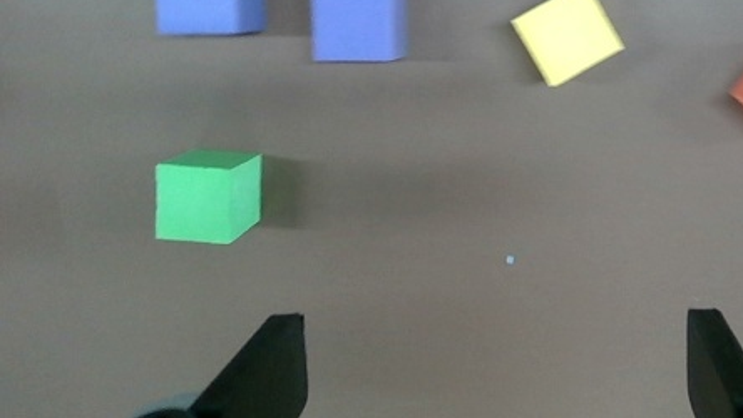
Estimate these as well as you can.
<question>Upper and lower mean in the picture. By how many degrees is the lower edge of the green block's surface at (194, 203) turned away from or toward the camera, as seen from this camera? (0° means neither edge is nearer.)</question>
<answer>14 degrees away from the camera.</answer>
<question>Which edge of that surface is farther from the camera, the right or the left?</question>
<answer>The left edge.</answer>
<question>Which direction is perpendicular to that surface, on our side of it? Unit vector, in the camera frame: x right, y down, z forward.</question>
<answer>x=-0.21, y=0.25, z=-0.95</answer>
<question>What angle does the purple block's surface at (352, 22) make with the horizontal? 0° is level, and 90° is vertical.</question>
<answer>1 degree.</answer>
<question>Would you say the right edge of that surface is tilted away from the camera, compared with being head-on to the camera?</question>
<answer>No.</answer>
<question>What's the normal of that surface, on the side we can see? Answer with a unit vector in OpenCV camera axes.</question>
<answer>x=-0.25, y=0.27, z=-0.93</answer>
